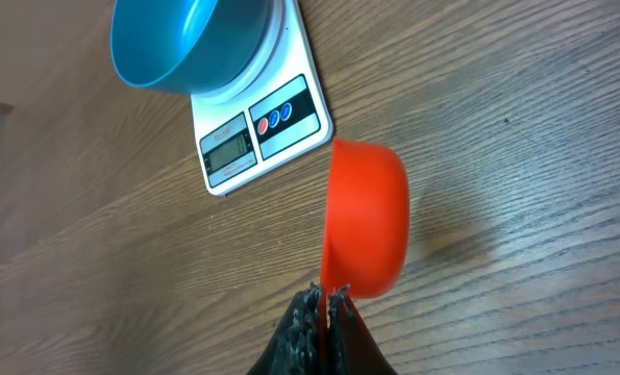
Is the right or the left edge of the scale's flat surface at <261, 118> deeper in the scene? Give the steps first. Normal (right, down, forward): [-0.54, -0.05, -0.84]
Result: The left edge.
